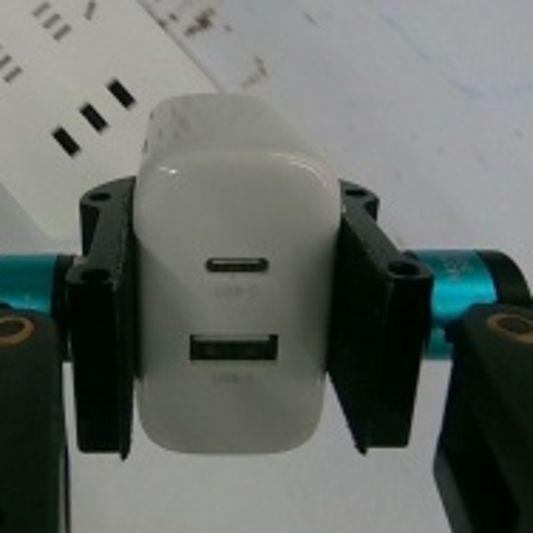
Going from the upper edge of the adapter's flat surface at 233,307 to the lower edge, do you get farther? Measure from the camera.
Yep
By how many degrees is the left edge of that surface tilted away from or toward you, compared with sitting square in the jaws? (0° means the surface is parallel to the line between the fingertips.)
0°
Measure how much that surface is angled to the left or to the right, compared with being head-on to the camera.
To the right by 8°
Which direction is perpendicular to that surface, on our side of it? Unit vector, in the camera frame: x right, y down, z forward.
[0.17, 0.41, -0.90]
